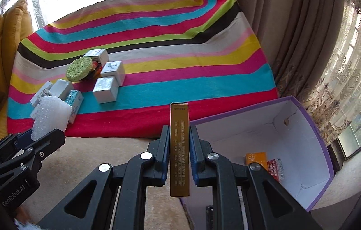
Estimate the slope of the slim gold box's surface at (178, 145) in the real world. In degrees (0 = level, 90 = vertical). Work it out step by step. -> Normal (right, down, forward): (0.10, -0.32, -0.94)
Up: (0.01, -0.57, -0.82)
Result: 17°
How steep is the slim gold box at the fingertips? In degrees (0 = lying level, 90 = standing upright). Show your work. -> Ends: lower (180, 197); upper (177, 102)
Axis, upper to lower (right, down, forward): (0.04, 0.95, -0.31)
Up: (0.01, -0.57, -0.82)
Result: 17°
